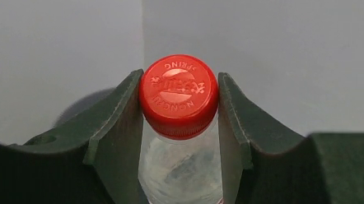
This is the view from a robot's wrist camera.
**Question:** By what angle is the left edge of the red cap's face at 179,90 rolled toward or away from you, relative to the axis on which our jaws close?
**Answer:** 1° away from me

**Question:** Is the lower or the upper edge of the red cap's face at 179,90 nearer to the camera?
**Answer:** the lower edge

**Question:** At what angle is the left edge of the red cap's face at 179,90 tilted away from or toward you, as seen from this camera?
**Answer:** 4° away from me

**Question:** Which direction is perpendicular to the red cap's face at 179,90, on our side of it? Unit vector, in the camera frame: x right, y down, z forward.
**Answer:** x=-0.06, y=-0.37, z=-0.93

